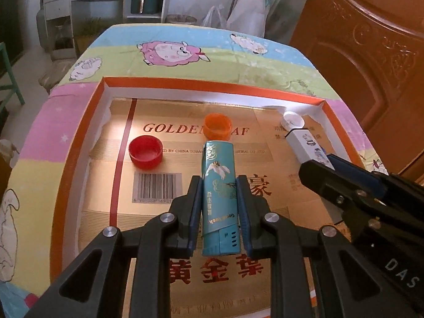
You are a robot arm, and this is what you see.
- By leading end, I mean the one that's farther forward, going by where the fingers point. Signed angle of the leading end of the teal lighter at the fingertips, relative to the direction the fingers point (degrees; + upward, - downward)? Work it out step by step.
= Ends: upper [217, 140]; lower [222, 255]
Axis, lower to upper (right, down, forward): (-0.02, -0.87, 0.50)
Fingers: (0.03, -0.40, 0.92)
Result: 37
